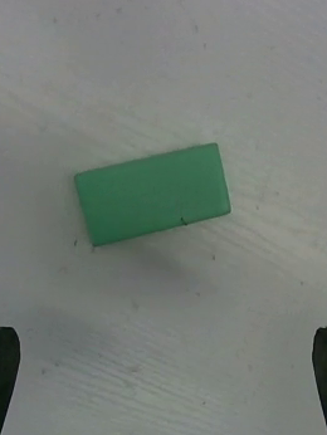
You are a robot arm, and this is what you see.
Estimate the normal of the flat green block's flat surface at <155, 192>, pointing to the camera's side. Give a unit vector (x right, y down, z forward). x=0.13, y=0.05, z=-0.99
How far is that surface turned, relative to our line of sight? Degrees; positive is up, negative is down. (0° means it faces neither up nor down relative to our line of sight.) 0
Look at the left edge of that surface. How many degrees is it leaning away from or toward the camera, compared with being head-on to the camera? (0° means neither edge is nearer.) 7° toward
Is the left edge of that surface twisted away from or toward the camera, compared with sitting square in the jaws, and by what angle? 10° toward
